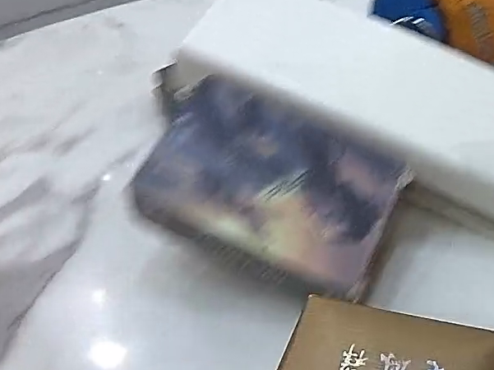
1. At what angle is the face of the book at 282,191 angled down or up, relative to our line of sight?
up by 29 degrees
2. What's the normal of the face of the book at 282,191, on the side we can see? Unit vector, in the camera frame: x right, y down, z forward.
x=0.05, y=-0.49, z=-0.87
